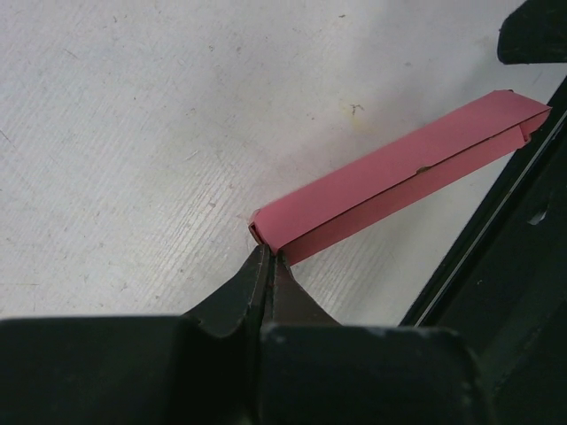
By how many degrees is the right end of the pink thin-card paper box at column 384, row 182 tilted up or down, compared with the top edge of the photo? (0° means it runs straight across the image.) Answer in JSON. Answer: {"direction": "up", "degrees": 27}
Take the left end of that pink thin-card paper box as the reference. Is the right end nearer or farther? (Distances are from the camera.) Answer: farther
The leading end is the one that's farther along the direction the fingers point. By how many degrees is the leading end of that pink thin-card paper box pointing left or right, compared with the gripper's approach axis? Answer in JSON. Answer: {"direction": "right", "degrees": 65}
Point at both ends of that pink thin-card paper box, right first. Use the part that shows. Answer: column 545, row 100 and column 258, row 246
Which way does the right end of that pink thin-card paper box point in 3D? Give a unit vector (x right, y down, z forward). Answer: [0.89, -0.45, 0.11]
